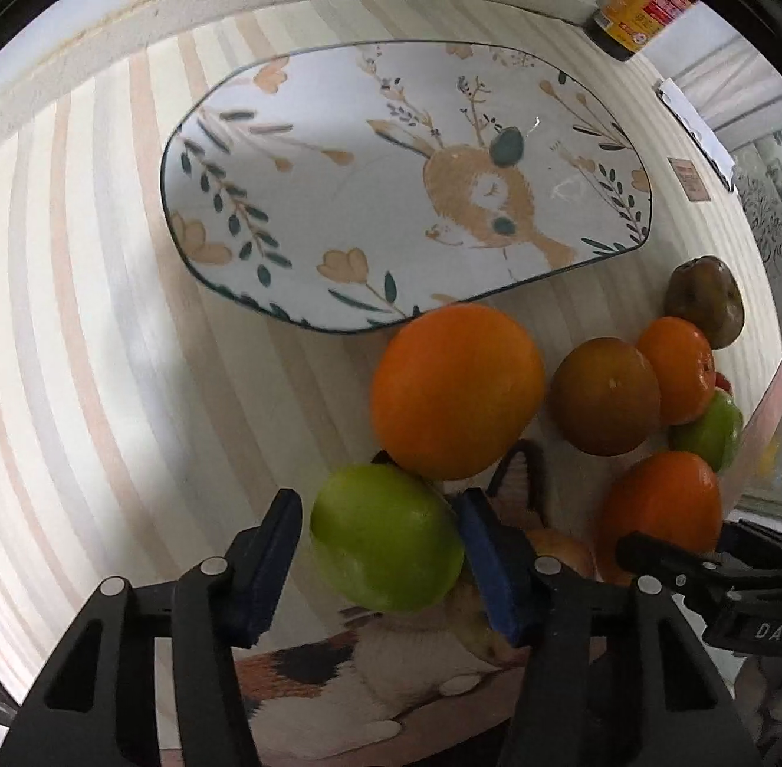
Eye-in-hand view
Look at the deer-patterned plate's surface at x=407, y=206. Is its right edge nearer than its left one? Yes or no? no
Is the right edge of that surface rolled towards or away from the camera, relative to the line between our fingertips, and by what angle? away by 10°
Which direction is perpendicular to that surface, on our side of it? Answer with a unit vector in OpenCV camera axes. [0.22, 0.01, -0.98]
